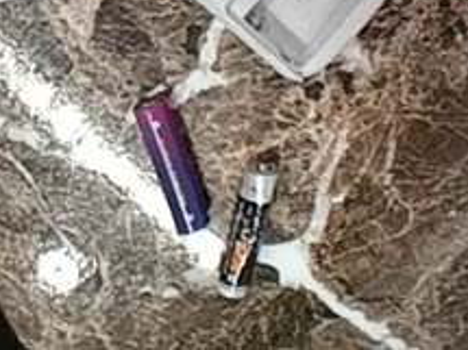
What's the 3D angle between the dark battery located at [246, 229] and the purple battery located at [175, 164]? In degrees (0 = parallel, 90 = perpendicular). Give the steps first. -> Ends: upper [263, 160]; lower [227, 297]
Axis, lower to upper (right, down, forward): (0.17, -0.91, -0.39)
Other ends: upper [149, 100]; lower [199, 228]
Other axis, lower to upper: (-0.35, -0.86, -0.38)
Result: 31°.
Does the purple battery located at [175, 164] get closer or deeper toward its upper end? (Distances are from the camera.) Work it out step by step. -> Ends: upper [149, 100]; lower [199, 228]
Axis, lower to upper (right, down, forward): (-0.35, -0.86, -0.38)
Result: Closer.
